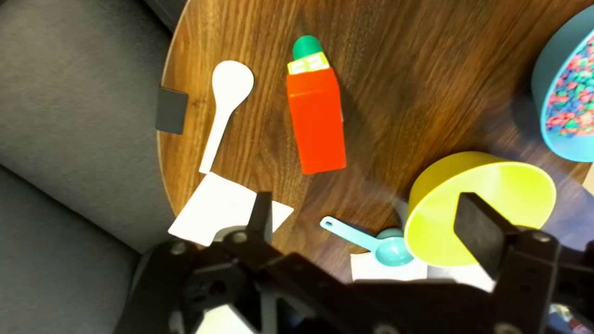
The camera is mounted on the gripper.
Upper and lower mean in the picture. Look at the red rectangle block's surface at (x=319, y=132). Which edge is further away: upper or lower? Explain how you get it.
Normal (right, down, forward): [0.04, 0.60, -0.80]
Result: the lower edge
